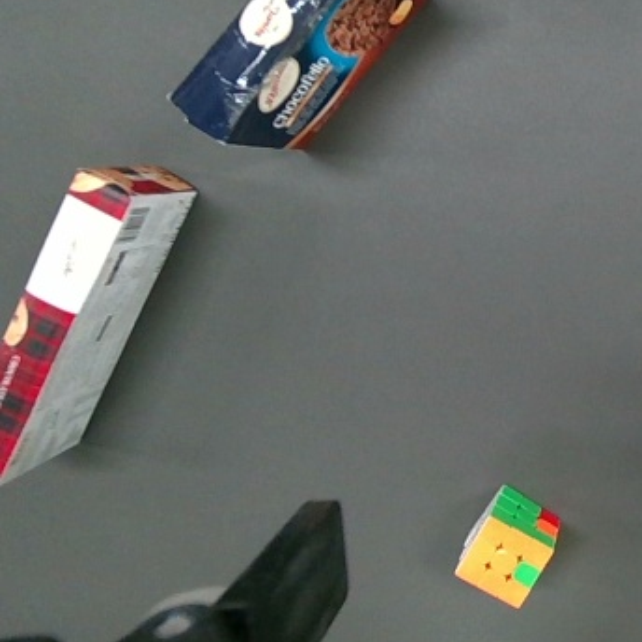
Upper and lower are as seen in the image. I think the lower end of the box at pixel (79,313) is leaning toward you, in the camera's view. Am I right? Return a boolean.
false
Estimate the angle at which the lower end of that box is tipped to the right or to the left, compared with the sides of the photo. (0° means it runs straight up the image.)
to the left by 21°
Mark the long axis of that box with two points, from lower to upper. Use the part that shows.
(13,483) and (137,159)
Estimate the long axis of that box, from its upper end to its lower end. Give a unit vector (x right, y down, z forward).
x=-0.35, y=0.85, z=0.39
